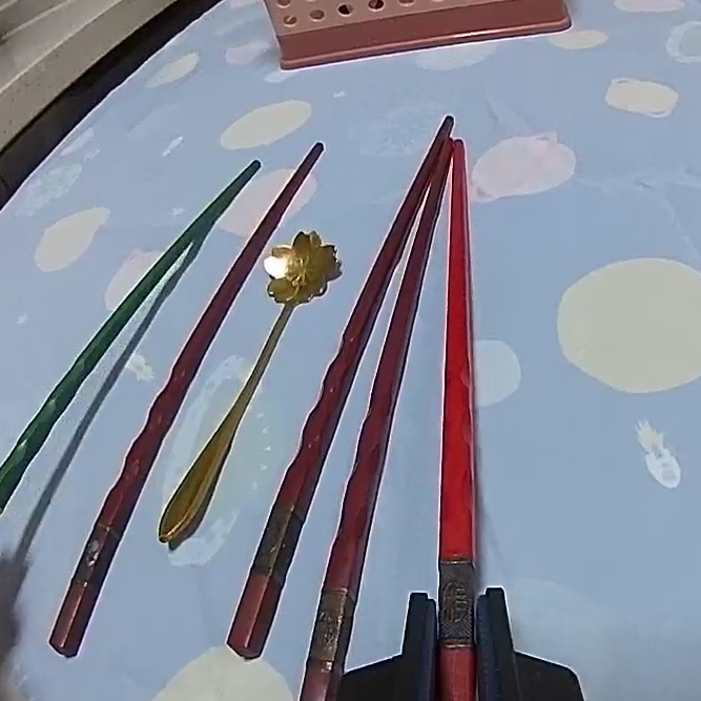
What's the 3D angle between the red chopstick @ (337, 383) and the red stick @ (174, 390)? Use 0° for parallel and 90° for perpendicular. 1 degree.
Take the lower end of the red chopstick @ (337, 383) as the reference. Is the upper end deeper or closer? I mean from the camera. Deeper.
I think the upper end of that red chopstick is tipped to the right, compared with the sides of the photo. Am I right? Yep.
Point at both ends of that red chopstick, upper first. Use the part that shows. (450, 117) and (241, 655)
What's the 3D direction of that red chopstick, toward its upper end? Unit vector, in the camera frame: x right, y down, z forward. x=0.29, y=-0.74, z=0.61
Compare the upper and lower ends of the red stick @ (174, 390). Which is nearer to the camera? The lower end.
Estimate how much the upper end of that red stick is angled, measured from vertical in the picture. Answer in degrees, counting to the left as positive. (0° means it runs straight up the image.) -27
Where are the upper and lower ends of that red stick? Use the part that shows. (321, 143) and (61, 653)
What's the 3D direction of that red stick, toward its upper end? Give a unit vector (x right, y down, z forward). x=0.29, y=-0.75, z=0.60
